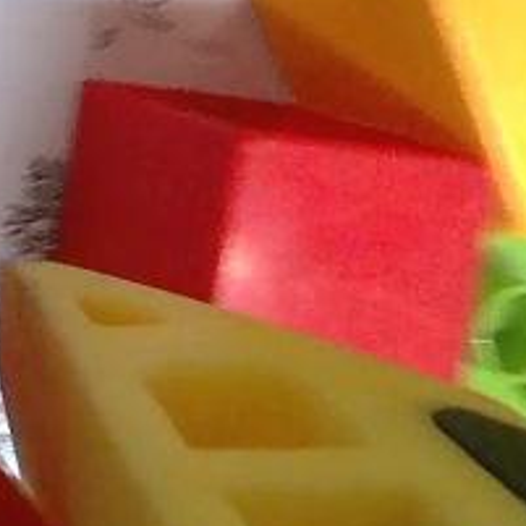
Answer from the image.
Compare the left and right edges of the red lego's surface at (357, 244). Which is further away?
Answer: The right edge.
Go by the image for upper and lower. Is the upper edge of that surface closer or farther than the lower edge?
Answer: Closer.
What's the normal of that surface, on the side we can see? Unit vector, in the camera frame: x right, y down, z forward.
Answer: x=0.58, y=0.29, z=-0.76
